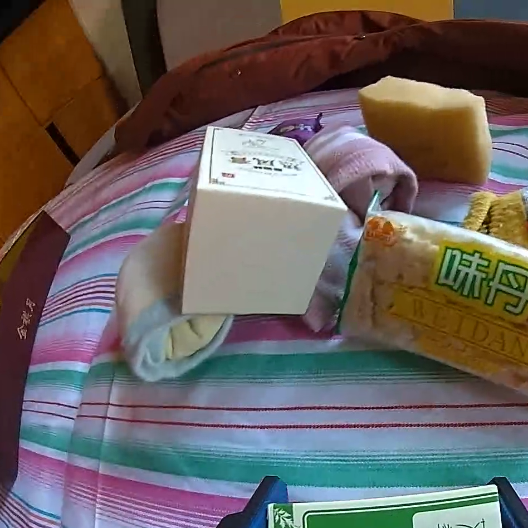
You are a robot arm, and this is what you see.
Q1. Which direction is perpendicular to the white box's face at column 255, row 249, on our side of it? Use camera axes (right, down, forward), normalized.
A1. x=0.20, y=0.52, z=-0.83

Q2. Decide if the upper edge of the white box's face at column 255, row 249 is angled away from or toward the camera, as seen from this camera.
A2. Toward the camera.

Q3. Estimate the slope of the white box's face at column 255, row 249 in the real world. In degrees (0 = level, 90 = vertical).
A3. 80 degrees.

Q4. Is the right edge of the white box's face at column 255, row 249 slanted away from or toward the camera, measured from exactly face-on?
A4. Away from the camera.

